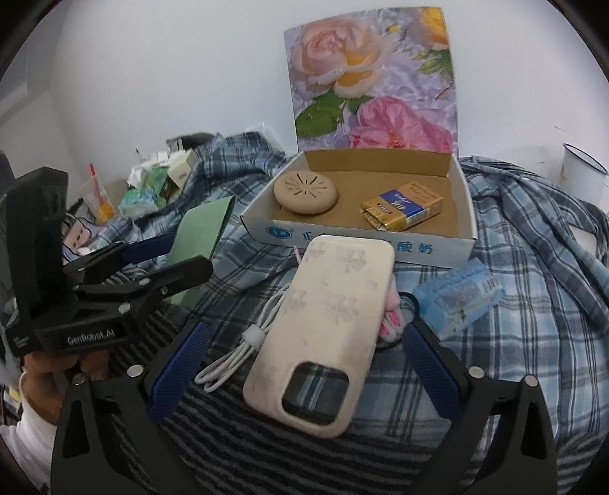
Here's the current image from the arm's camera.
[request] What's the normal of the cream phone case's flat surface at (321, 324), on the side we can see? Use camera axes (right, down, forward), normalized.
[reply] [-0.28, -0.64, -0.71]
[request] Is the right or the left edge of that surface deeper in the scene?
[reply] the left edge
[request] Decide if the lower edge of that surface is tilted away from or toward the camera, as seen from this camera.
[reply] toward the camera
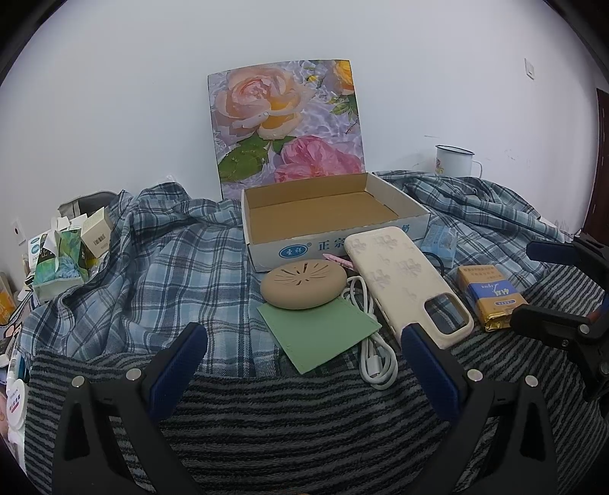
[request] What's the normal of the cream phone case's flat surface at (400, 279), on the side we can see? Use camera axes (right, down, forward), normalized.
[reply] [-0.06, -0.76, -0.65]
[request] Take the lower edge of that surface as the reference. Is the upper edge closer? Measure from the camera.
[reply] no
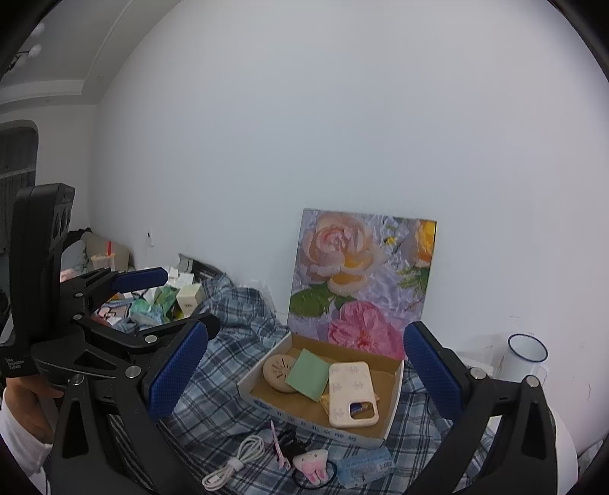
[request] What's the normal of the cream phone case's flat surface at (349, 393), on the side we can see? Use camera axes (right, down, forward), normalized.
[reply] [-0.07, -0.98, -0.18]
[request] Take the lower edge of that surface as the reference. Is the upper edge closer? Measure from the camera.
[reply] no
